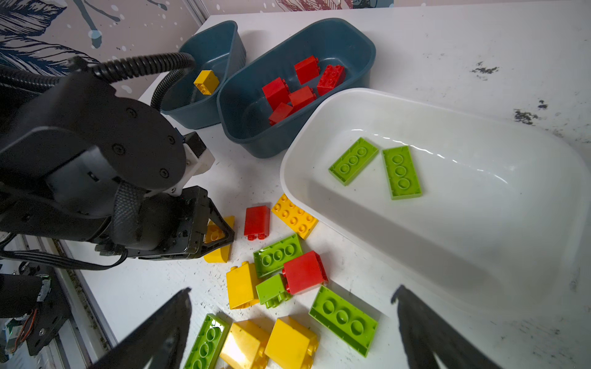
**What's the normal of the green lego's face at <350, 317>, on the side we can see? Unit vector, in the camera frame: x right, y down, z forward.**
(-0.33, -0.42, -0.84)

